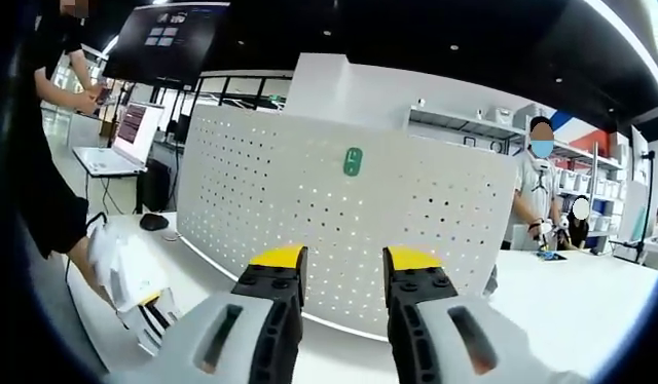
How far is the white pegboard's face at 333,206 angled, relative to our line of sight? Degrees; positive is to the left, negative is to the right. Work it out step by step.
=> Normal (right, down, forward): [-0.33, 0.06, -0.94]
Result: 18
